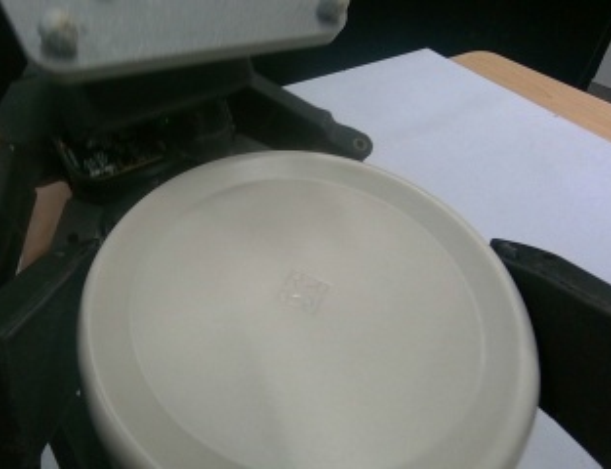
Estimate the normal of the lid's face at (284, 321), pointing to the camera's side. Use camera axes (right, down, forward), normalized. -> [0.14, -0.61, -0.78]
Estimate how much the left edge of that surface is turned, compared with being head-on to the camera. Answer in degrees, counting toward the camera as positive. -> 6
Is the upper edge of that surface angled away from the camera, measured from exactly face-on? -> yes
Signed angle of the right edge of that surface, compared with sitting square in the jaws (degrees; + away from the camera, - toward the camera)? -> 2
